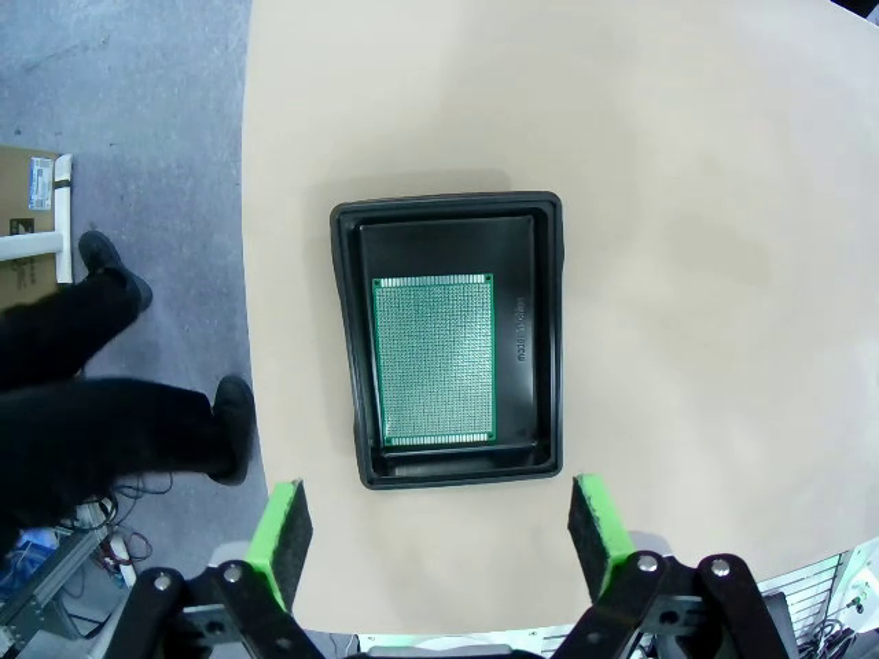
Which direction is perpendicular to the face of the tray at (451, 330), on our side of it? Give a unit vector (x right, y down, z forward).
(0.03, 0.24, -0.97)
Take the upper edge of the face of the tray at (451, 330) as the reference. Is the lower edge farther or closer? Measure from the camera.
farther
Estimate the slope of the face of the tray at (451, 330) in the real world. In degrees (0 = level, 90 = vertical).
2°
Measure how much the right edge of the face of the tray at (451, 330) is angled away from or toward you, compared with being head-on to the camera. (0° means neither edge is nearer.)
away by 3°
